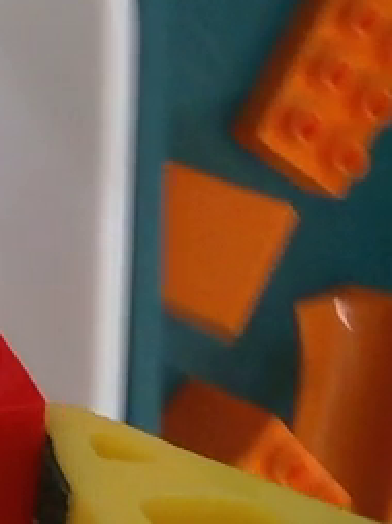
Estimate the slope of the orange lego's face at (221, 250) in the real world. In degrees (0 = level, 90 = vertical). 43°
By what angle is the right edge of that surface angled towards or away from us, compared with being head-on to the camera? 4° away
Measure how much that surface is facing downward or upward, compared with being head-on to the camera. 7° up
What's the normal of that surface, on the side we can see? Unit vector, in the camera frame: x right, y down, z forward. (0.05, -0.10, -0.99)
